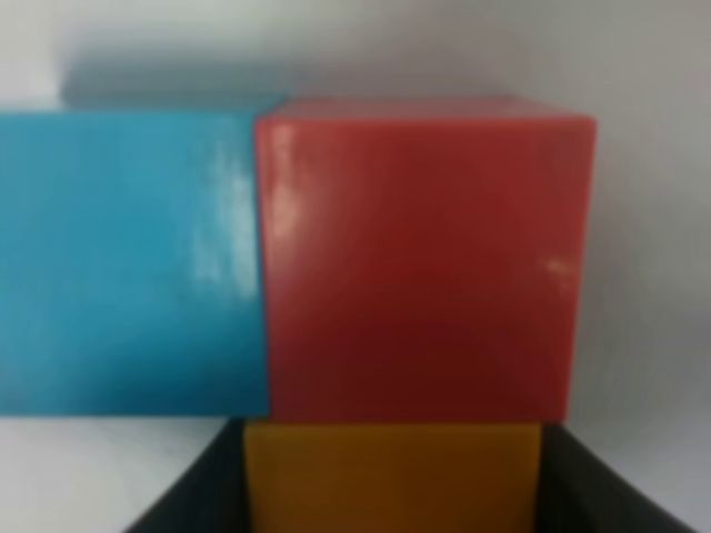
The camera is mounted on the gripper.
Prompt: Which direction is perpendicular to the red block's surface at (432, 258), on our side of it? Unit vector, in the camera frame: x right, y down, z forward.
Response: [0.00, 0.31, -0.95]

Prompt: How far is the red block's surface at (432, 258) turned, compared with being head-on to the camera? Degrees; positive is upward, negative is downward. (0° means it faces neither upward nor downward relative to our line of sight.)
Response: -18

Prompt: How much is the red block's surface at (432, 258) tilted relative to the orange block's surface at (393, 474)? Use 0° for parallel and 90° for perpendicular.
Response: 2°

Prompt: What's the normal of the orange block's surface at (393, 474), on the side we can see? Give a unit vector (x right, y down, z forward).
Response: [-0.01, 0.28, -0.96]

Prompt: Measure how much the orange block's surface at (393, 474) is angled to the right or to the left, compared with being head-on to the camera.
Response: 3° right

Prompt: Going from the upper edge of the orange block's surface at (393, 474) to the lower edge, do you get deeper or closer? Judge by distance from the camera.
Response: Deeper

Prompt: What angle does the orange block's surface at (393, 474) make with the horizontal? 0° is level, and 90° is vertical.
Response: 1°

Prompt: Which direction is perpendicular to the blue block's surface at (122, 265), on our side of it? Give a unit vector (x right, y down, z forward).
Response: [-0.02, 0.28, -0.96]

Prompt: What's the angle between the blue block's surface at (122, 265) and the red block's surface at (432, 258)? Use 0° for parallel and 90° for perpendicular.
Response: 3°

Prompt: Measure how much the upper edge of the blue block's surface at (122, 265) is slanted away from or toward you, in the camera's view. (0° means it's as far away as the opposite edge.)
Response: 17° toward

